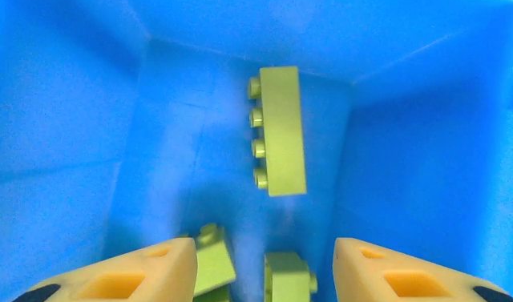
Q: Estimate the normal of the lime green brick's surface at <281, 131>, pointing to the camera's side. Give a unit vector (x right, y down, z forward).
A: [0.07, 0.05, -1.00]
